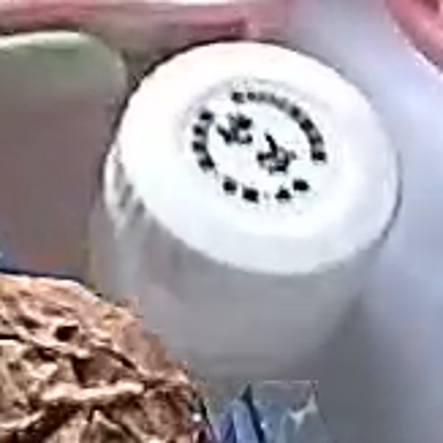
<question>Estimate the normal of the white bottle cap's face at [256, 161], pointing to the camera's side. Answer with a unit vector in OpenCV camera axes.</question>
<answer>x=0.21, y=-0.52, z=-0.83</answer>
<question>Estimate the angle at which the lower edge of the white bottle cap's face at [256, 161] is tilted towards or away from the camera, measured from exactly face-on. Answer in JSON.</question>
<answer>{"direction": "towards", "degrees": 34}</answer>
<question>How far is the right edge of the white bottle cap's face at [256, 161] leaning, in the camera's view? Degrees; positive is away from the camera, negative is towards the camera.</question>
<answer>16</answer>
